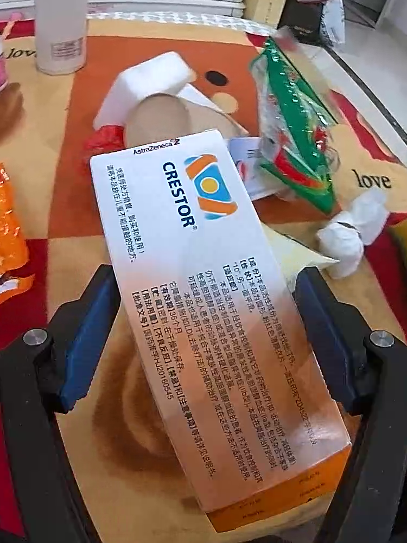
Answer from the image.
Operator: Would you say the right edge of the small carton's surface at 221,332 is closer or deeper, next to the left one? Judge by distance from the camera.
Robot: deeper
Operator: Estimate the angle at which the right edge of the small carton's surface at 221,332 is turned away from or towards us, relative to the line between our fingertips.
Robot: 6° away
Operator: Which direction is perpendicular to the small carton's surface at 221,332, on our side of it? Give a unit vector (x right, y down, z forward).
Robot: (0.10, -0.28, -0.96)
